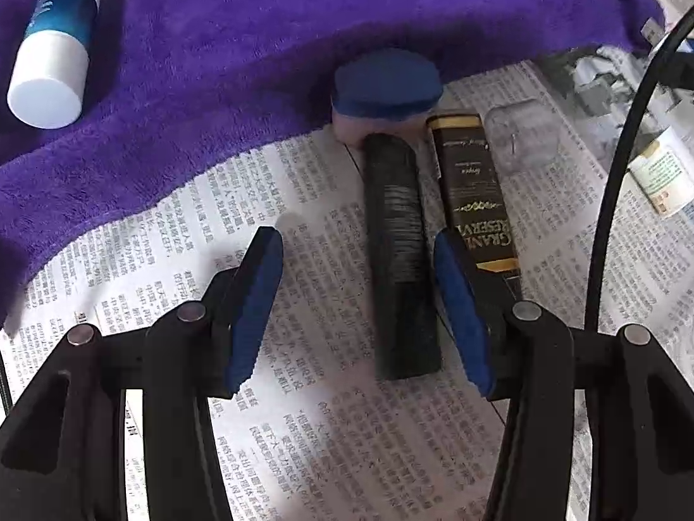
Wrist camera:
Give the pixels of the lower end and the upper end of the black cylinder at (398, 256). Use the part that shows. (409, 379) and (385, 133)
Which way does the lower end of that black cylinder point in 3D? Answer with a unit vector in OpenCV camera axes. x=0.06, y=0.99, z=-0.16
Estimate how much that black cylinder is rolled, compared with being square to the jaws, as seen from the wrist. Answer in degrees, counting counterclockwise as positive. 5
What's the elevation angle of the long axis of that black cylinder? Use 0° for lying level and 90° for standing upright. 3°
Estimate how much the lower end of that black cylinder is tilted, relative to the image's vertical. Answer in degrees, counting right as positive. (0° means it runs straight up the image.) 6
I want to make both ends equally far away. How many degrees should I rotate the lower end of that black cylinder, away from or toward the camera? turn it away from the camera by 10°
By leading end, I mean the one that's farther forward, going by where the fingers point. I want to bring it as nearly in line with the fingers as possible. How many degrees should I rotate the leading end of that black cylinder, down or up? turn it down by 48°
